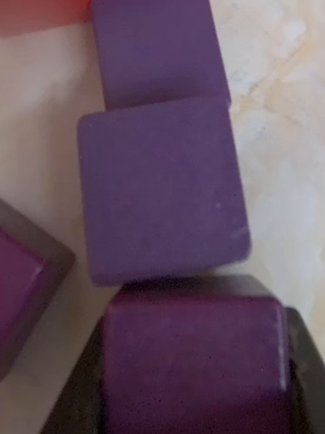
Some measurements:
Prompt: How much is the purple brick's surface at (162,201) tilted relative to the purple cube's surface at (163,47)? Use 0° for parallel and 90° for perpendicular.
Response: 2°

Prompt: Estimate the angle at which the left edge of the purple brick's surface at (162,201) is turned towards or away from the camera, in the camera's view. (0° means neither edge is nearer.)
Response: 3° away

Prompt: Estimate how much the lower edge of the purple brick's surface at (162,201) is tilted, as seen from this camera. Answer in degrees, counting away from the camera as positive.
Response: -6

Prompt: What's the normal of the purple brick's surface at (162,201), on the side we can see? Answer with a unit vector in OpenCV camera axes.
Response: (-0.06, -0.07, -1.00)

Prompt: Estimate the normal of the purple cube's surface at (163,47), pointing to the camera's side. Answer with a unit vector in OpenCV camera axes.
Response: (-0.08, -0.03, -1.00)

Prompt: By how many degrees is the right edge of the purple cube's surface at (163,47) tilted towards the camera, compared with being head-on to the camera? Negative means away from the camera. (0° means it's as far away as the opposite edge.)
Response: 4

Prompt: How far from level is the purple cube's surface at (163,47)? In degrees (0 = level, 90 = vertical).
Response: 4°

